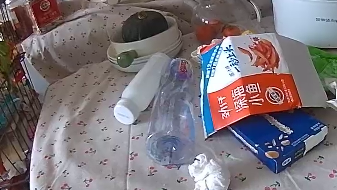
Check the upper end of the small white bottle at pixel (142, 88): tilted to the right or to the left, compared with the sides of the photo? Right
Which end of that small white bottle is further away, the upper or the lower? Upper
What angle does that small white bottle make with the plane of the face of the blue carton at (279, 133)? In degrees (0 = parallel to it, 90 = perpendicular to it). 6°
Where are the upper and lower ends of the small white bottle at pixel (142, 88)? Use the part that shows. (164, 53) and (122, 123)
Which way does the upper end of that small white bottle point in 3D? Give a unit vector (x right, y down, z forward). x=0.34, y=-0.66, z=0.67
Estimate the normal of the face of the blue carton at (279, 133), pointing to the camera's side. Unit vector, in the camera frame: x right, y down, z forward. x=-0.25, y=-0.82, z=-0.52
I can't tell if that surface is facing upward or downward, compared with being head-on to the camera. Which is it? Up
